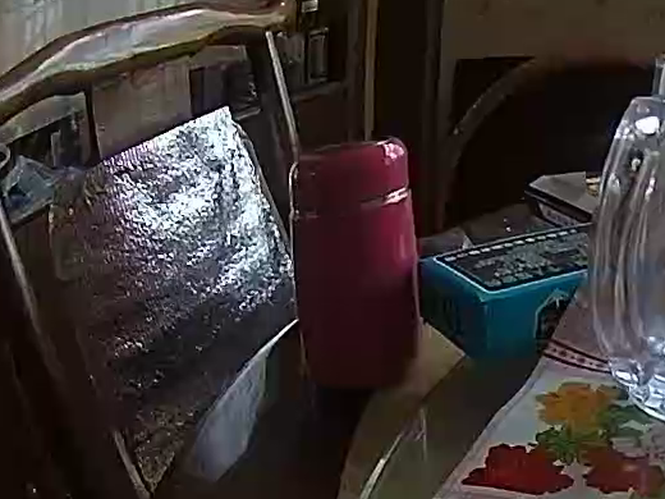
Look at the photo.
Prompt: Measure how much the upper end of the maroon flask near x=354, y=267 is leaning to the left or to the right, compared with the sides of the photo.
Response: 1 degree to the left

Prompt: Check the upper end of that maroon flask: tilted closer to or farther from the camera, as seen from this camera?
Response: closer to the camera

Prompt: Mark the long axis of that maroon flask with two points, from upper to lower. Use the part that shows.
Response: x=355, y=141 and x=361, y=394

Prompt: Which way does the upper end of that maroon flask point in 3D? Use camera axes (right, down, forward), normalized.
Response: [-0.10, -0.99, -0.13]

